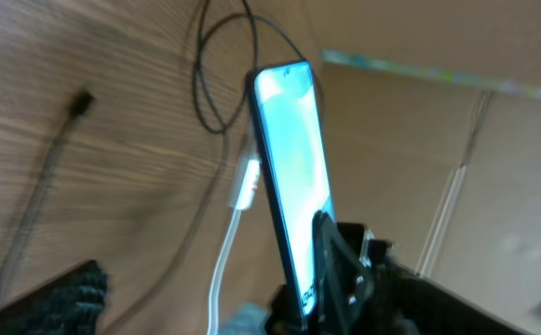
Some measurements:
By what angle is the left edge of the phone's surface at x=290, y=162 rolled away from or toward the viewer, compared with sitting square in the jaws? 50° toward the viewer.
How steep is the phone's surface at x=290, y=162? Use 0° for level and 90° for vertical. 22°.
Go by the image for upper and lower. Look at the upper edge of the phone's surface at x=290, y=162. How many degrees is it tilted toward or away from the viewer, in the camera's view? 2° toward the viewer.
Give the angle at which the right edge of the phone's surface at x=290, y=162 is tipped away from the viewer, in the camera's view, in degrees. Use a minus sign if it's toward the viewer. 59
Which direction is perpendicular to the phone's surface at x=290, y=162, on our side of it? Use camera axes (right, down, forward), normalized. x=0.82, y=0.02, z=-0.57
